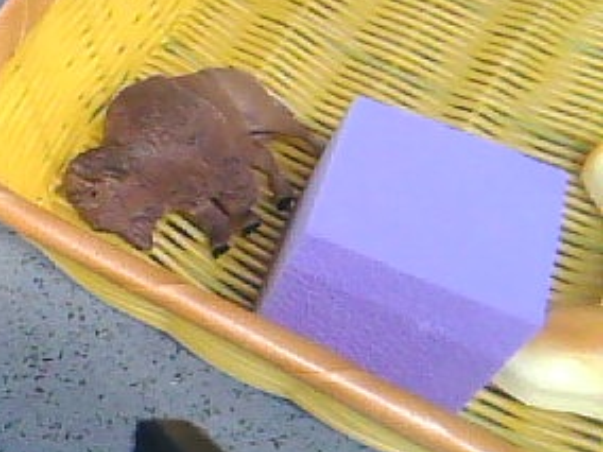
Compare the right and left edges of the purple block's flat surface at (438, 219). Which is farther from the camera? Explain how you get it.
Normal (right, down, forward): x=0.30, y=-0.60, z=-0.74
Result: right
